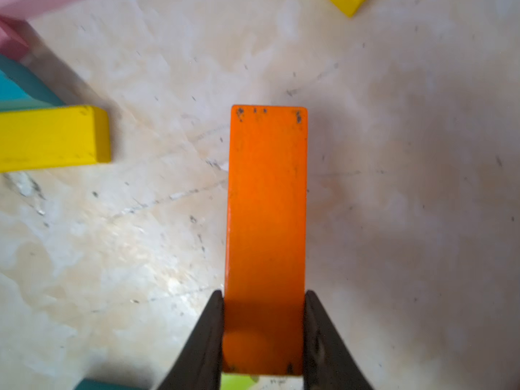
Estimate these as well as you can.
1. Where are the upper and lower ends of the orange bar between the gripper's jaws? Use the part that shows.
[270, 106] and [261, 375]
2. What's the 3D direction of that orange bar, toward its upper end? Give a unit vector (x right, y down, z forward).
x=0.04, y=-1.00, z=0.01
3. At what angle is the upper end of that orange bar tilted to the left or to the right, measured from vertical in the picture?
2 degrees right
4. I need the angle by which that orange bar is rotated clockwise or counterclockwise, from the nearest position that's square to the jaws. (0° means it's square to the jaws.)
3 degrees CW
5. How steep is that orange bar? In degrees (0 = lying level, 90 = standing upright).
4 degrees
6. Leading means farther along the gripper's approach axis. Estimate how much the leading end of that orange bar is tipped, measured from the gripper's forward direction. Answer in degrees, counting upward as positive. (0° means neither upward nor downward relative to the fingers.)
57
